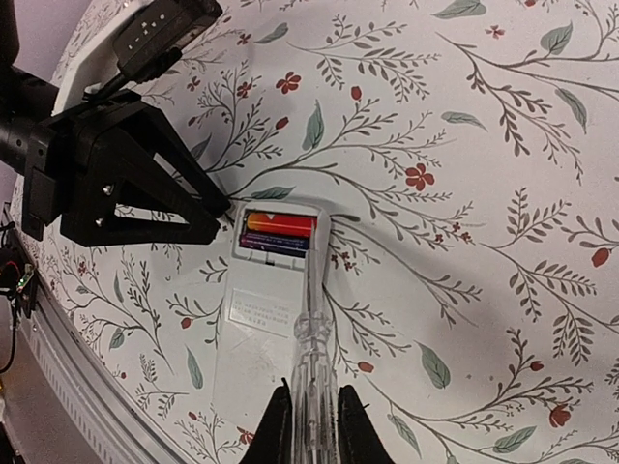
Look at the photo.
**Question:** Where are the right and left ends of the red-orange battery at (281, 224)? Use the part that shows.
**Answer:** (316, 229) and (245, 220)

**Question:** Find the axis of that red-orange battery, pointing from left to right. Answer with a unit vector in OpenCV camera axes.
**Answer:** x=0.90, y=0.11, z=-0.43

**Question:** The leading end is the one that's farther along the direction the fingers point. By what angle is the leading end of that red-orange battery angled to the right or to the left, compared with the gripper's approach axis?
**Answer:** 64° to the left

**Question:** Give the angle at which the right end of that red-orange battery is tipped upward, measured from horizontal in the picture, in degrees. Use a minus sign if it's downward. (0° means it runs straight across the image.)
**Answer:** -7

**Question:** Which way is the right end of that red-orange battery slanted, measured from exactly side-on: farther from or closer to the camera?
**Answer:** Closer to the camera

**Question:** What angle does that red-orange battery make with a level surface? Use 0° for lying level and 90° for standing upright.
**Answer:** 0°

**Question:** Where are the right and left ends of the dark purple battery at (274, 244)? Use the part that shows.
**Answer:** (308, 249) and (240, 239)

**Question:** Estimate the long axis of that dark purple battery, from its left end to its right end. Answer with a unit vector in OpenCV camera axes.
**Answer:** x=0.90, y=0.11, z=-0.42

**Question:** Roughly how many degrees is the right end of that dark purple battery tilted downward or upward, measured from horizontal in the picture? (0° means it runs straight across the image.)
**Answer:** 8° downward

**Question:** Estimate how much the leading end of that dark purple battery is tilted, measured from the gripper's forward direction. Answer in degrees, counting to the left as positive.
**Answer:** 65

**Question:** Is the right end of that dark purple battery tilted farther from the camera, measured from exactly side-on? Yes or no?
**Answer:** No

